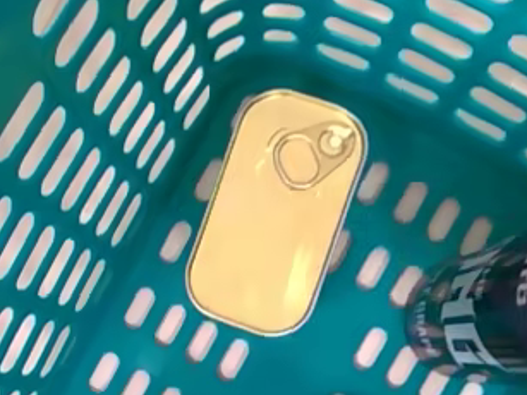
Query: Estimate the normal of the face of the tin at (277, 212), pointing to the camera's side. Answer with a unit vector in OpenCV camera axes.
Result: [0.04, -0.24, -0.97]
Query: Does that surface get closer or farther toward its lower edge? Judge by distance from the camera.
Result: Closer.
